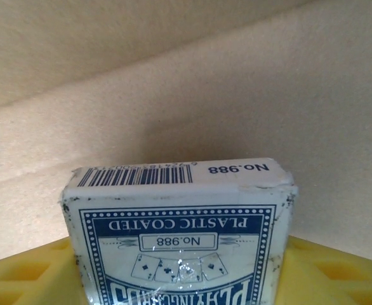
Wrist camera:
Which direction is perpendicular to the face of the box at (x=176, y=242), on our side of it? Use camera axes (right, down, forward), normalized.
[0.02, 0.31, -0.95]
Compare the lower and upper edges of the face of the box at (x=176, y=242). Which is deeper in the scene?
The lower edge.
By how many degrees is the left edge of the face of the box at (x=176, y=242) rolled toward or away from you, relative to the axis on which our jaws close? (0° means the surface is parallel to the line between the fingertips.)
0 degrees.
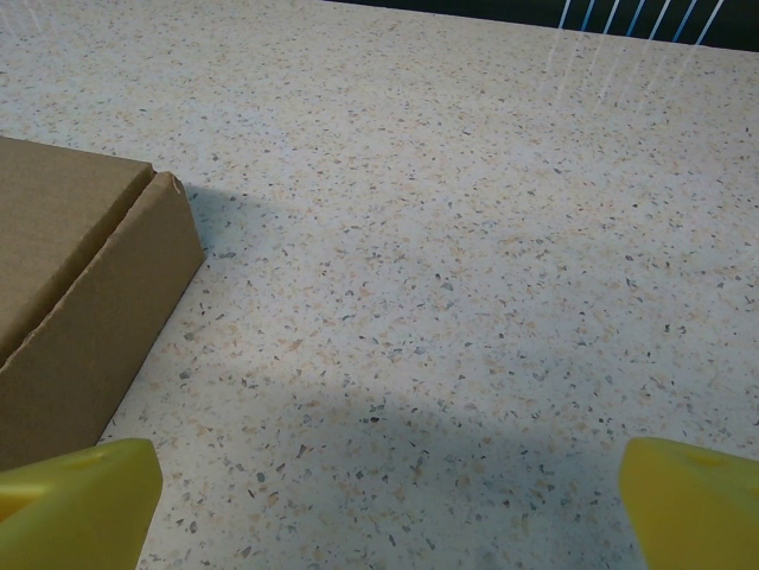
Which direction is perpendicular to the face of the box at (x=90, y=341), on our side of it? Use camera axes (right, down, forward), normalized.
[0.97, 0.18, -0.13]
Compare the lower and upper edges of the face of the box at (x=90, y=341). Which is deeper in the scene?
The lower edge.
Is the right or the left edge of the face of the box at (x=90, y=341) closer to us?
The left edge.
